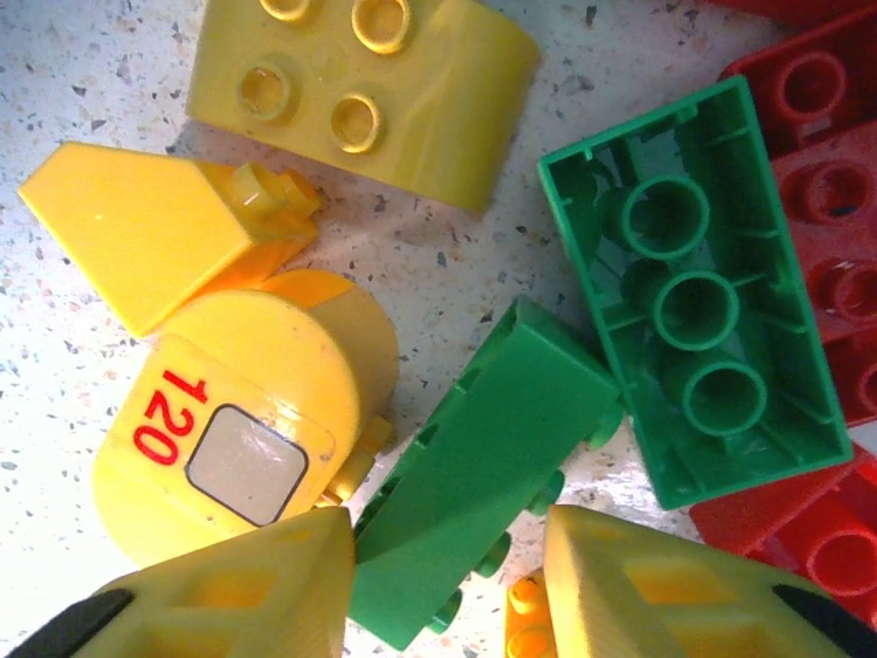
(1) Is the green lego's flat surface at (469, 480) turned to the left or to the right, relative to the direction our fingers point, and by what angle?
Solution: 8 deg to the left.
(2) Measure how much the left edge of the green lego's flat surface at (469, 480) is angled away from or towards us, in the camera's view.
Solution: 6 deg away from us.
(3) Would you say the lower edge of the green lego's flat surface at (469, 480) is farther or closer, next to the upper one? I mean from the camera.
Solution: Farther.
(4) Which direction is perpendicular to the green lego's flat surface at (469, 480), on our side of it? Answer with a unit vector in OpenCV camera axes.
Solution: x=-0.14, y=0.21, z=-0.97
